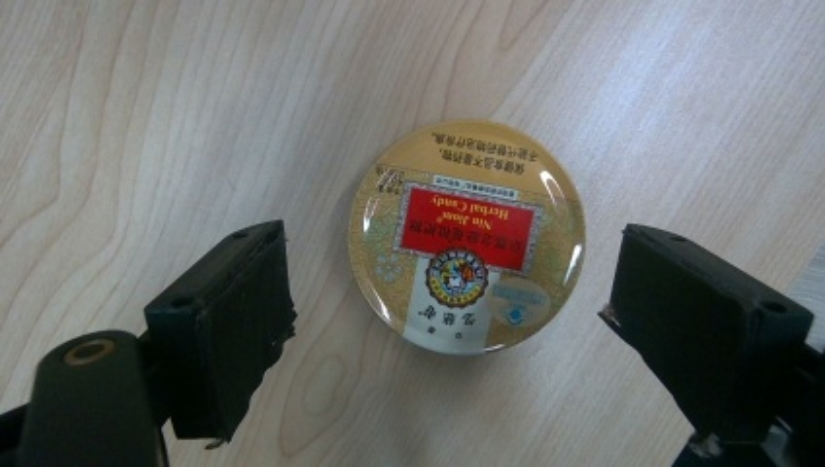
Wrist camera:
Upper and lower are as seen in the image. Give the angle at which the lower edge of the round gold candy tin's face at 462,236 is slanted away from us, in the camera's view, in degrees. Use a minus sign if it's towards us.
6

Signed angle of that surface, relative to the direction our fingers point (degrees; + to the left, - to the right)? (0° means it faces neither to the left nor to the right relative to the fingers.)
4

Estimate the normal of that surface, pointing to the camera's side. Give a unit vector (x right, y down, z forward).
[-0.07, 0.09, -0.99]

